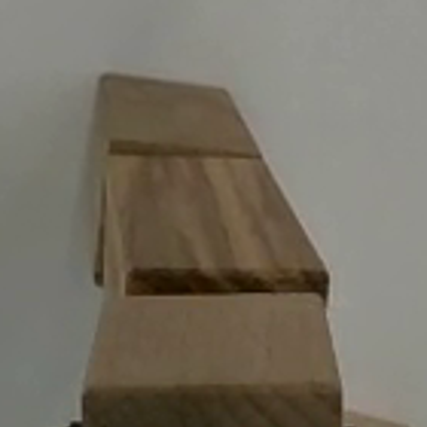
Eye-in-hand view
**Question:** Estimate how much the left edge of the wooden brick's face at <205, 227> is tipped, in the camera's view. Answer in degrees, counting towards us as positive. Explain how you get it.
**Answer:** Normal (right, down, forward): [0.02, -0.95, -0.32]
Result: 4

